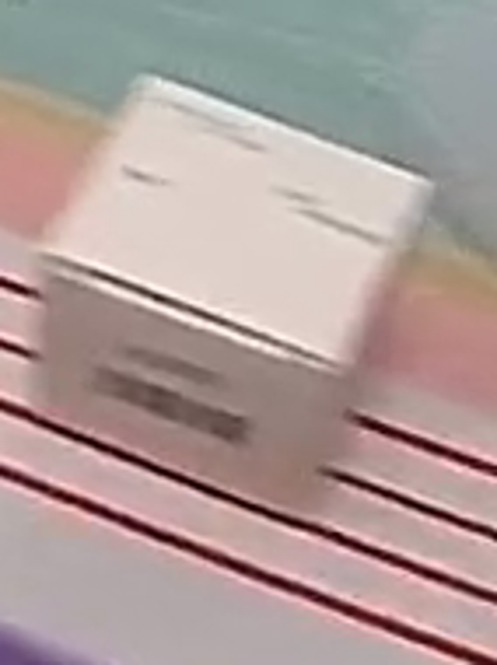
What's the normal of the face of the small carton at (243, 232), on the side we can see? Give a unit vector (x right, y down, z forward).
[0.08, -0.54, -0.84]

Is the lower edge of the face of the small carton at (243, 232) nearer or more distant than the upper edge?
nearer

